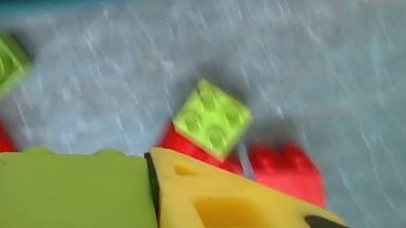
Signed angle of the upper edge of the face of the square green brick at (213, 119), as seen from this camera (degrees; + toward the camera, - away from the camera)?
13
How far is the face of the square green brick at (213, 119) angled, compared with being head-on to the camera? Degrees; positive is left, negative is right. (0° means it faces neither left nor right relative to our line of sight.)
-1
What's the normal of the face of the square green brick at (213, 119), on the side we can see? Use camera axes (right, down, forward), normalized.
x=0.00, y=0.21, z=-0.98
